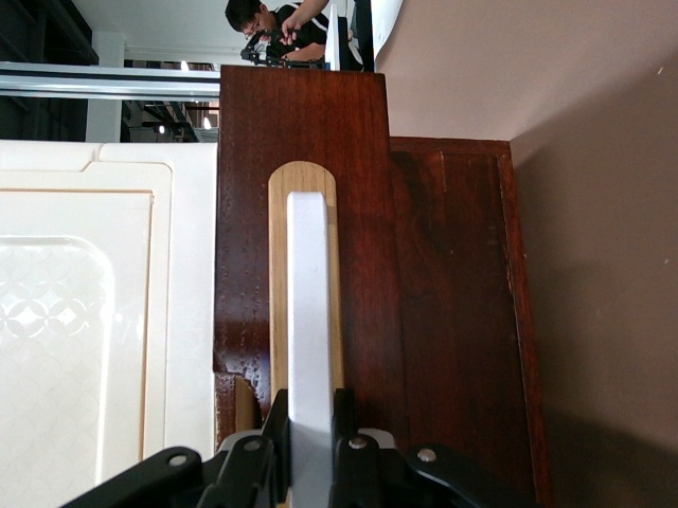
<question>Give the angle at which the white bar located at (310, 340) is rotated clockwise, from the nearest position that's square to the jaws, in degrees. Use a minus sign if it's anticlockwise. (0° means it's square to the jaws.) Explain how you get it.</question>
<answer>Ends: upper (310, 193); lower (309, 507)
Axis, lower to upper (right, down, forward): (-0.02, -0.95, 0.33)
Fingers: (0.00, -0.15, 0.99)
Result: -1</answer>
